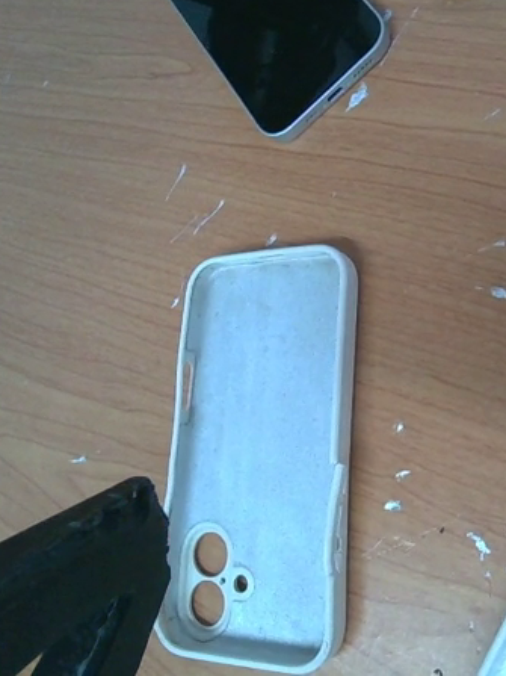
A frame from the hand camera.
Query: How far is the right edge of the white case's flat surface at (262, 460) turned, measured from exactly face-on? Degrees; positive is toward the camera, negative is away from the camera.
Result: 36
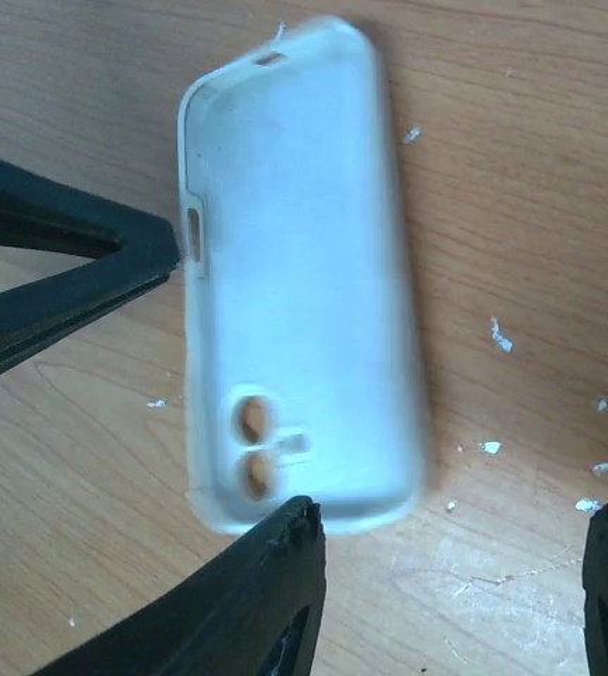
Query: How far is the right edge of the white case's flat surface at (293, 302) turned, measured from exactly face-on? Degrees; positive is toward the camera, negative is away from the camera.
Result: 37
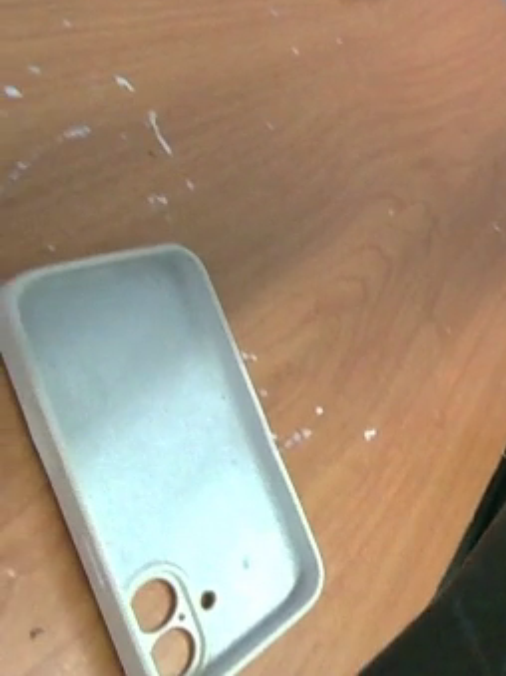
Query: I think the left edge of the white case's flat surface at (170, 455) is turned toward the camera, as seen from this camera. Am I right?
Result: Yes
